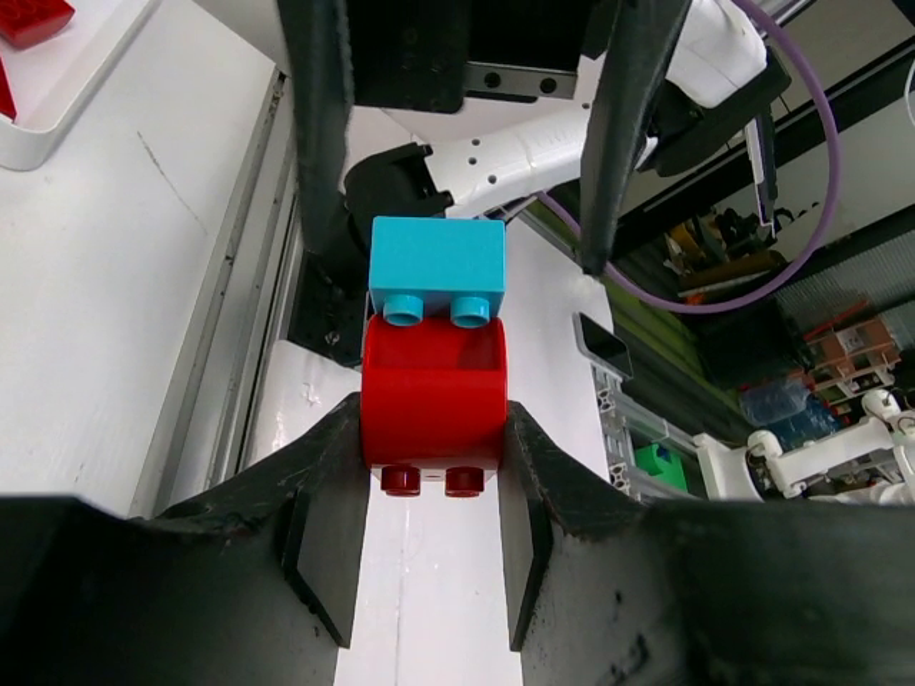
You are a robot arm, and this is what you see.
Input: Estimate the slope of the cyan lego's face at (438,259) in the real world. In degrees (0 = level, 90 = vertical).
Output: 49°.
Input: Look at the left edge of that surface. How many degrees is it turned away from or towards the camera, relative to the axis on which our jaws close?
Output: Towards the camera by 1°.
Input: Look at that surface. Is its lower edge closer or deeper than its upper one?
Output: Closer.
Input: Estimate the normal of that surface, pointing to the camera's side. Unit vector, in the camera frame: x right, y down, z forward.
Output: (0.02, -0.17, -0.99)
